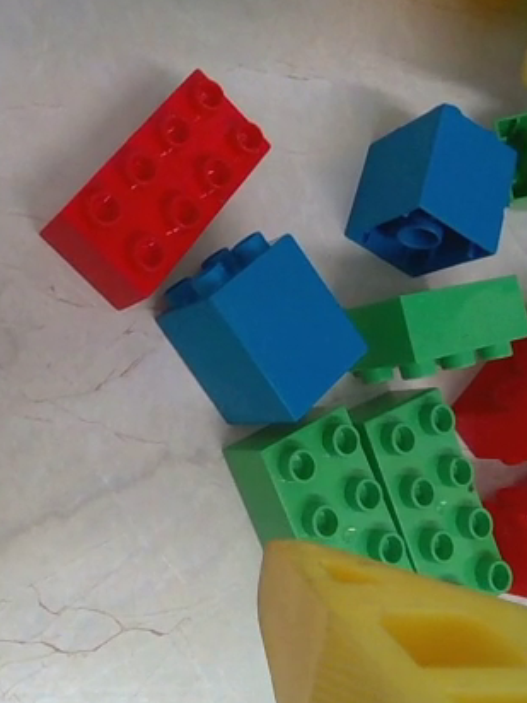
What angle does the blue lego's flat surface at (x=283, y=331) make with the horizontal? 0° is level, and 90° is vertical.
2 deg
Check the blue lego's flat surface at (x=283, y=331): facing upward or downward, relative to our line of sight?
Up
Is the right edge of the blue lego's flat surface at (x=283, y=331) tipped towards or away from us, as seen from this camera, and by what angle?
Away by 35 deg
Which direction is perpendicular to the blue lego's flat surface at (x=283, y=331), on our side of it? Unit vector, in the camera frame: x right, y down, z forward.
x=0.55, y=-0.12, z=-0.83
